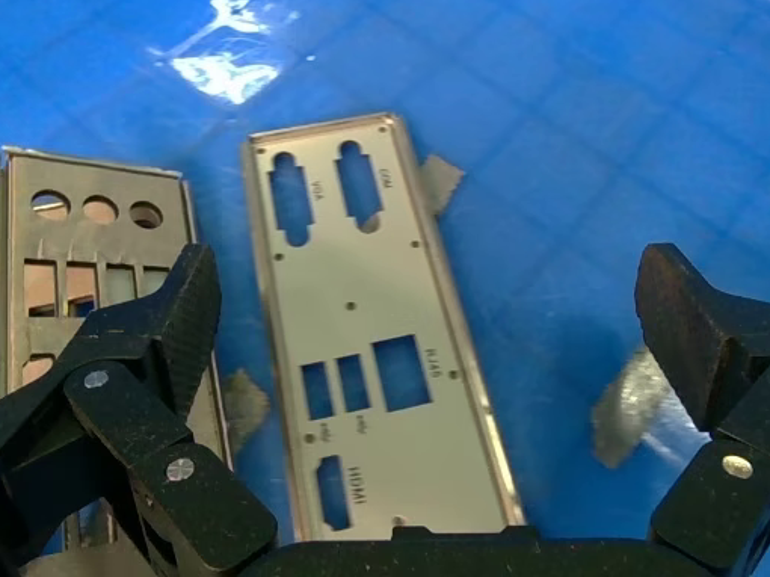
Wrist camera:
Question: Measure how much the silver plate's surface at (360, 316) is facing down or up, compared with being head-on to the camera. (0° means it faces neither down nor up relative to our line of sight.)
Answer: Up by 21 degrees

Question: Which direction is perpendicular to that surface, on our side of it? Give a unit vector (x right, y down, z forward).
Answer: x=0.03, y=-0.39, z=-0.92

